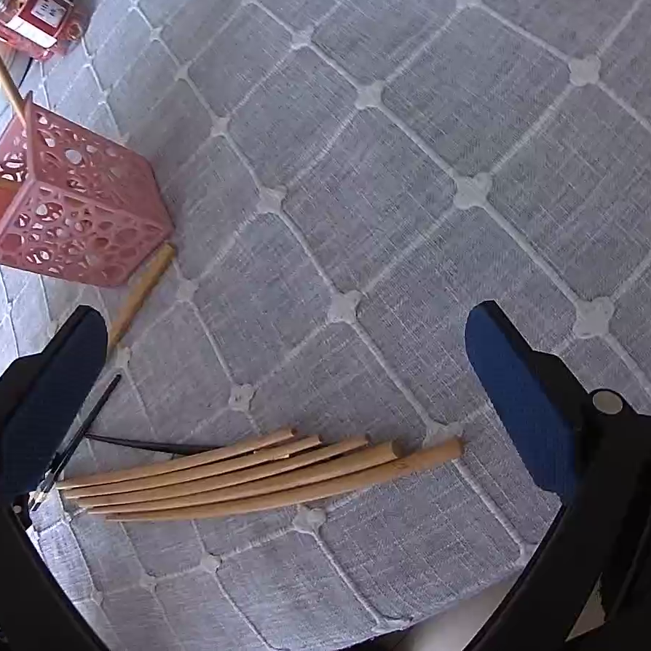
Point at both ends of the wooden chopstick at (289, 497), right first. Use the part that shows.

(462, 445) and (110, 517)

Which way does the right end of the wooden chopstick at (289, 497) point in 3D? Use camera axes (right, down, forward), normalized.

[0.80, -0.41, -0.45]

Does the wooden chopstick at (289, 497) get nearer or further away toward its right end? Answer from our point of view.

Nearer

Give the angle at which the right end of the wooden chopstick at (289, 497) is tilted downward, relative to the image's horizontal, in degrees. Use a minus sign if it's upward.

-12

